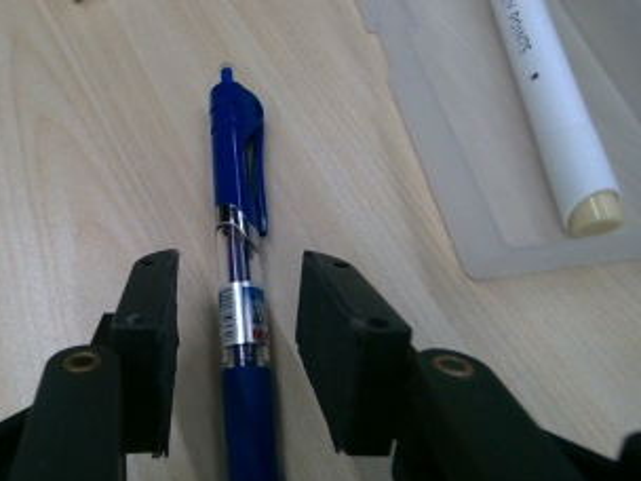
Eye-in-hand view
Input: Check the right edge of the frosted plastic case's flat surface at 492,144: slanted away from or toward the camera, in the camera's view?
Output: Away
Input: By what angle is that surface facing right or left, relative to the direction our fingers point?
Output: Left by 5°
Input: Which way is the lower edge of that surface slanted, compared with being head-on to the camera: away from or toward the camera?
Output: Toward
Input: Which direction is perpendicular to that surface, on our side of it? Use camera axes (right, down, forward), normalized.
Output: [0.18, -0.43, -0.88]
